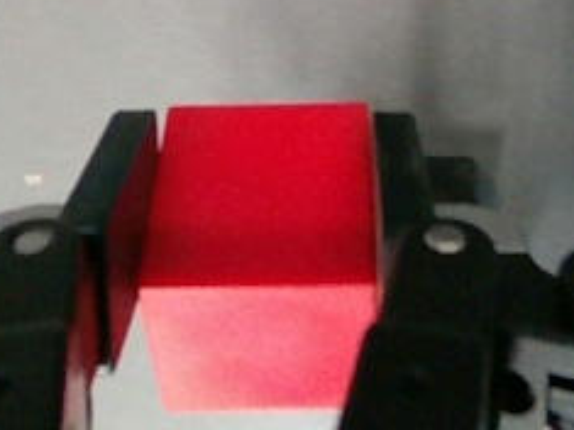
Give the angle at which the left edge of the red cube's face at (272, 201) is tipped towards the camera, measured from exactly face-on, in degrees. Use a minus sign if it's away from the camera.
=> -1
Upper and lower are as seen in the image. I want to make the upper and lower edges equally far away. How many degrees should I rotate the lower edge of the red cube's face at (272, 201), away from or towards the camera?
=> Turn it away from the camera by 37 degrees
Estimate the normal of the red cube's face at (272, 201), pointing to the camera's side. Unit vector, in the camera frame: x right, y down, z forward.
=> x=-0.01, y=-0.59, z=-0.81
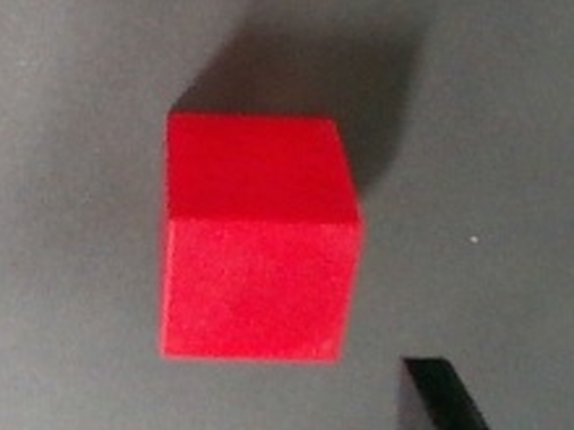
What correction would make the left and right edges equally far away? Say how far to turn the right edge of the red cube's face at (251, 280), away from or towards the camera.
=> Turn it towards the camera by 5 degrees
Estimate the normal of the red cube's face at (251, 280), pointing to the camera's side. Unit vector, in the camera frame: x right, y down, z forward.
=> x=0.10, y=0.56, z=-0.82
